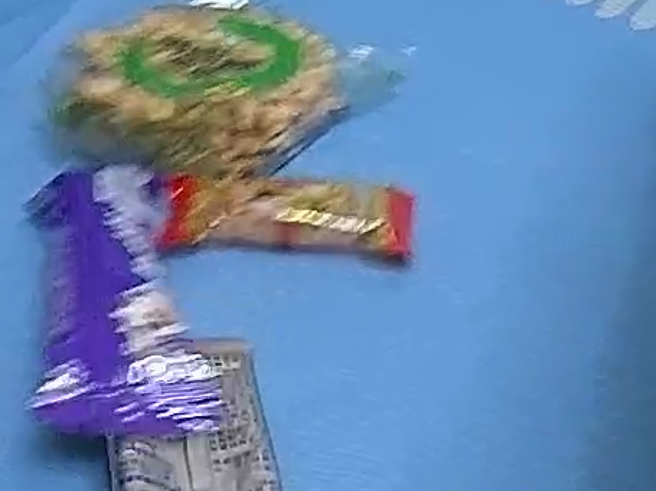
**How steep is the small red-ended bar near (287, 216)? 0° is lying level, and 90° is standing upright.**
4 deg

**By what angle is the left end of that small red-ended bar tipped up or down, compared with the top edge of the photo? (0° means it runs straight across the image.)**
Up by 2 deg

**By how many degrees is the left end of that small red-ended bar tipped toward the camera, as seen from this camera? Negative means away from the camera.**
4

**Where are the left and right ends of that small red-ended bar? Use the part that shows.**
(160, 212) and (413, 223)

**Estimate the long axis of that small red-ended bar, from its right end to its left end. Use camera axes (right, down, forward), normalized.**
x=-0.99, y=-0.04, z=-0.11

